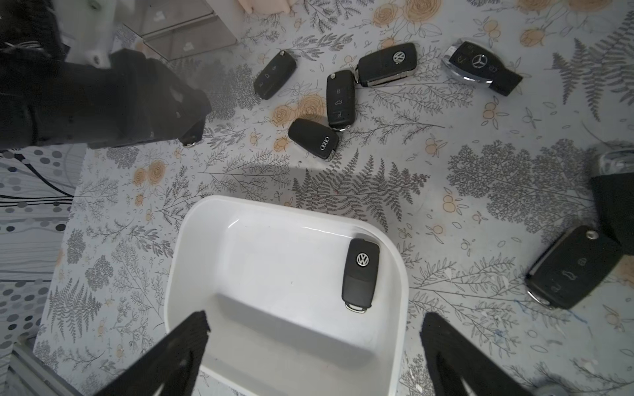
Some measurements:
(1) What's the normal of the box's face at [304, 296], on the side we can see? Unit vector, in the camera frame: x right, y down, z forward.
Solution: x=-0.31, y=-0.15, z=-0.94
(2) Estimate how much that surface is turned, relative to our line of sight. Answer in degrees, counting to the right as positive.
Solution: -22
